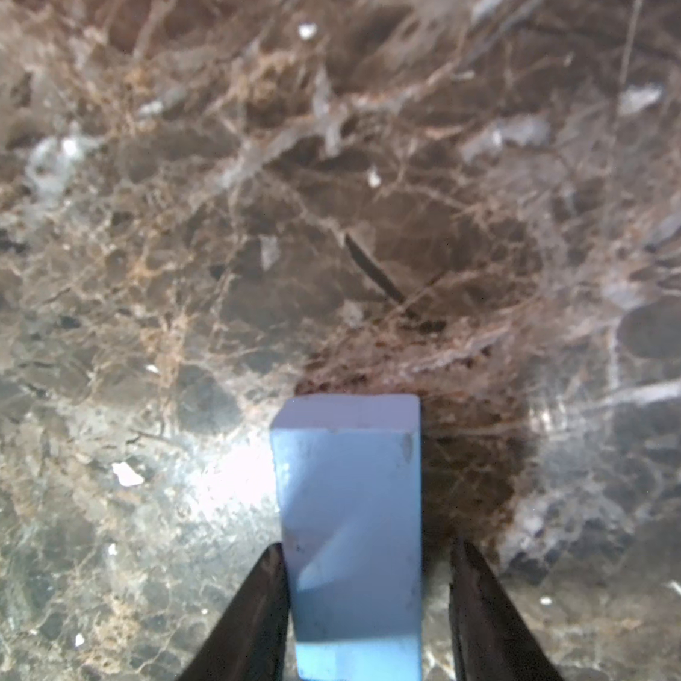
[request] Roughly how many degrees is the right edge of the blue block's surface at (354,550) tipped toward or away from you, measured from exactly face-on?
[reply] Toward me by 7 degrees.
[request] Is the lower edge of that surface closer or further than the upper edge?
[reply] Further.
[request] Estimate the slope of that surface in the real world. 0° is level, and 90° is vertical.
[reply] 3 degrees.
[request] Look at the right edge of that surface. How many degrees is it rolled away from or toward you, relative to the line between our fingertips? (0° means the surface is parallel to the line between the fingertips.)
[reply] Toward me by 4 degrees.
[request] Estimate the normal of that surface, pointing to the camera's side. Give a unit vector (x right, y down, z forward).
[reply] x=-0.13, y=0.27, z=-0.95
